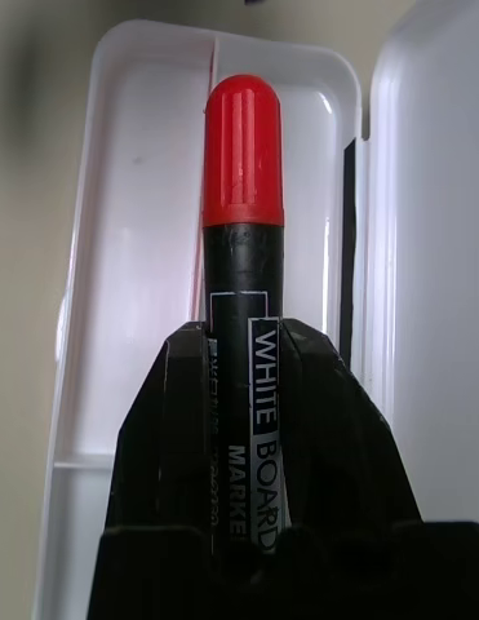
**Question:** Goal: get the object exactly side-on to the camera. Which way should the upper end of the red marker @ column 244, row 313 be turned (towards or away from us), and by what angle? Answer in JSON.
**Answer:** {"turn": "towards", "degrees": 7}

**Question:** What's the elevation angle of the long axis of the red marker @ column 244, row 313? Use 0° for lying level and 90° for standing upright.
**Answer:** 2°

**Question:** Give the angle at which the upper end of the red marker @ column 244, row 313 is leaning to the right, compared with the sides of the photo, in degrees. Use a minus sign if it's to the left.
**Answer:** -1

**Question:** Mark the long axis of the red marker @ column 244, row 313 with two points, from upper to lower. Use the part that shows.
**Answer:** column 241, row 75 and column 246, row 554

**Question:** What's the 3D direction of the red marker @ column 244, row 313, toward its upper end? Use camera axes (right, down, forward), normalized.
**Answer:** [-0.01, -0.99, 0.11]

